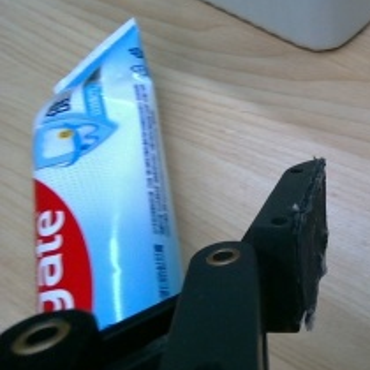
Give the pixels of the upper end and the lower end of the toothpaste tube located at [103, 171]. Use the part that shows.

[109, 15] and [98, 327]

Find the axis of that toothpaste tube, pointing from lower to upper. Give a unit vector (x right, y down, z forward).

x=-0.08, y=-0.78, z=0.63

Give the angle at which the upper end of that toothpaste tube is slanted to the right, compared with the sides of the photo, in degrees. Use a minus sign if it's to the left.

2

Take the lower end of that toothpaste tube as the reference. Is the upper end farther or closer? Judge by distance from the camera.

farther

